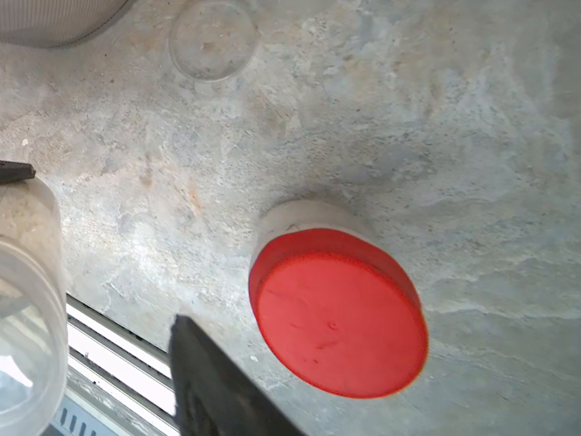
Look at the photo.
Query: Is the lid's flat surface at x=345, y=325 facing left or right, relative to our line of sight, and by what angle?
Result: Right by 3 degrees
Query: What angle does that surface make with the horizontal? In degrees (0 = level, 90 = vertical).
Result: 1 degree
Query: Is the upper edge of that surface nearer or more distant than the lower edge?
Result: Nearer
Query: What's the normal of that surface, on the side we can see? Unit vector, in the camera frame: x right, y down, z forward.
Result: [0.00, 0.21, -0.98]
